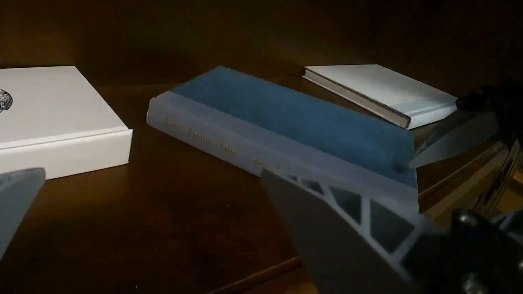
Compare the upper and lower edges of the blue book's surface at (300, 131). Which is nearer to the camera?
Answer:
Lower.
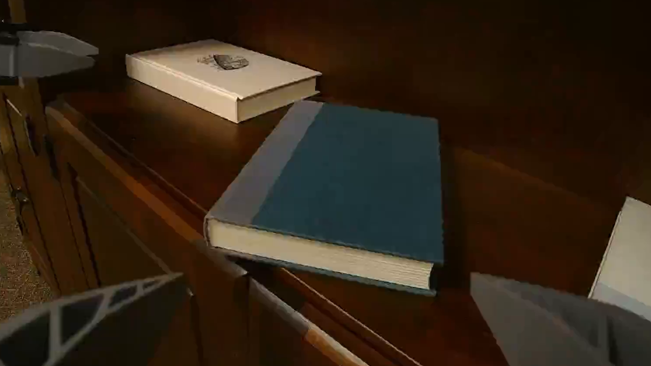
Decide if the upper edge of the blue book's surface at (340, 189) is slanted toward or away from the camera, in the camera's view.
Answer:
Away.
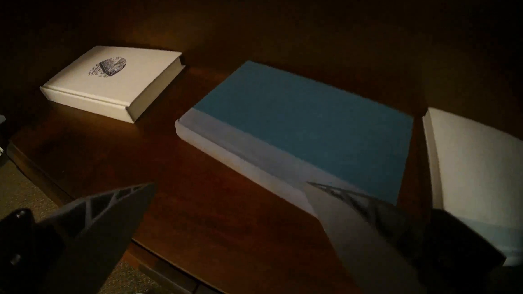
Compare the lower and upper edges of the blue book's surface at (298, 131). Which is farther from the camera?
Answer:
Upper.
